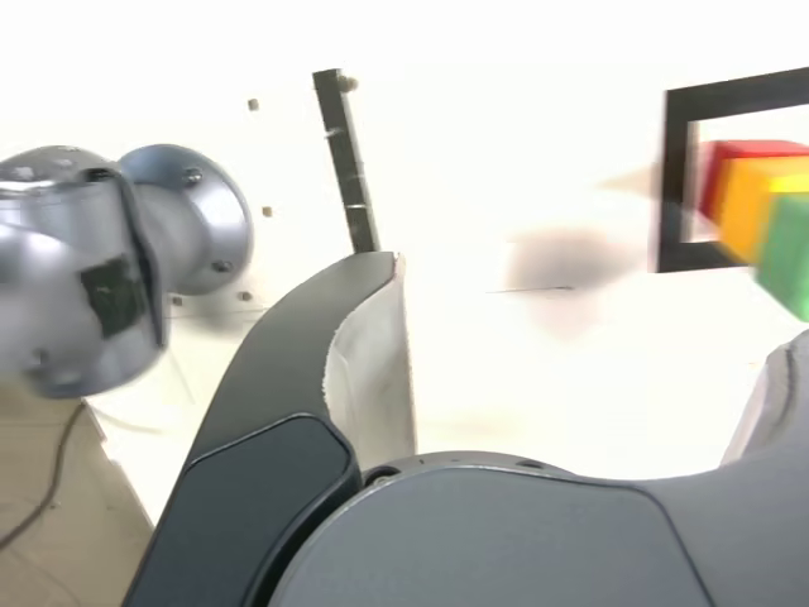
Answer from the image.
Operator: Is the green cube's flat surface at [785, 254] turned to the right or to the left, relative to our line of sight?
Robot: to the left
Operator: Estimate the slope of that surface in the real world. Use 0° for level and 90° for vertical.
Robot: 88°
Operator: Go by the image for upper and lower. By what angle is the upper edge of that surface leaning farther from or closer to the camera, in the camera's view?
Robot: farther from the camera by 1°
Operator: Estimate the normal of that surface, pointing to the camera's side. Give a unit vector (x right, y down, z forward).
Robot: (-0.99, 0.01, 0.14)
